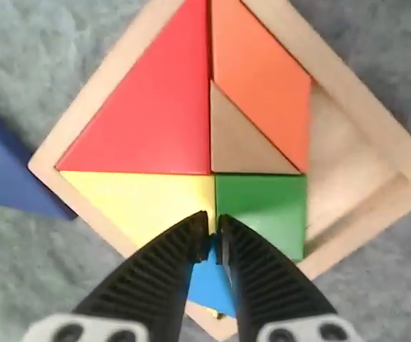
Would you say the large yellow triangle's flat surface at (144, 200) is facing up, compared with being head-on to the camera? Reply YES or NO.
NO
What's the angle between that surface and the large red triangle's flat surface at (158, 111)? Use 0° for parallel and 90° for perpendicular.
2°
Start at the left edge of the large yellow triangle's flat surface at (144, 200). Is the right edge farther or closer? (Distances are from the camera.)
Closer
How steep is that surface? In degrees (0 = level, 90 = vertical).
0°
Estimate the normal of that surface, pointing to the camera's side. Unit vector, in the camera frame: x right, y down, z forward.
[-0.23, 0.34, -0.91]
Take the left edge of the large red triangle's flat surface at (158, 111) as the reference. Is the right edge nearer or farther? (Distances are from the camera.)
Nearer
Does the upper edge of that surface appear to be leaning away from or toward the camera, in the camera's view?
Toward the camera
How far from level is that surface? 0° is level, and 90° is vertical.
2°
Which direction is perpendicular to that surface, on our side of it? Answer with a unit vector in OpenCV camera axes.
[-0.22, 0.30, -0.93]
